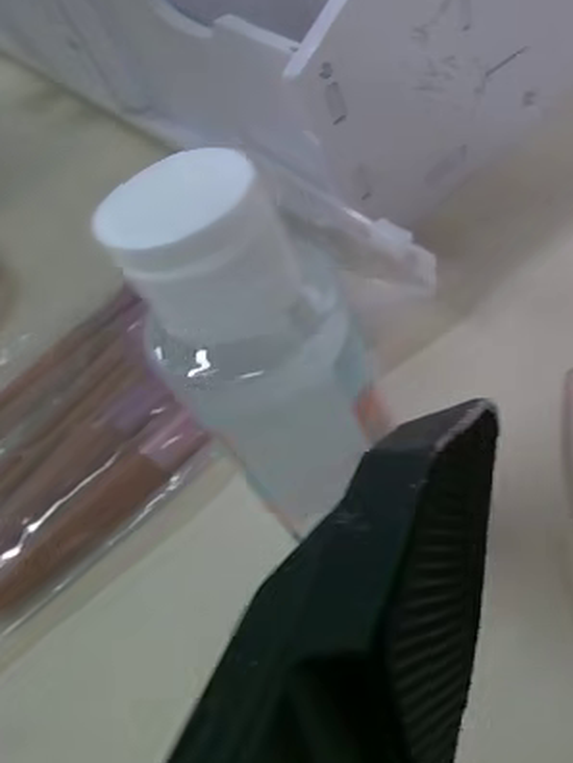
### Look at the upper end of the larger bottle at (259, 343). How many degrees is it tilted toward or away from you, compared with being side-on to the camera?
Toward by 42°.

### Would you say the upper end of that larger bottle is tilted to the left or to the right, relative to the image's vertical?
Left.

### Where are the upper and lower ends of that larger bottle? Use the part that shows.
(162, 159) and (348, 510)

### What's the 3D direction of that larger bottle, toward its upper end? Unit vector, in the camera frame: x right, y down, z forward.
x=-0.32, y=-0.66, z=-0.67

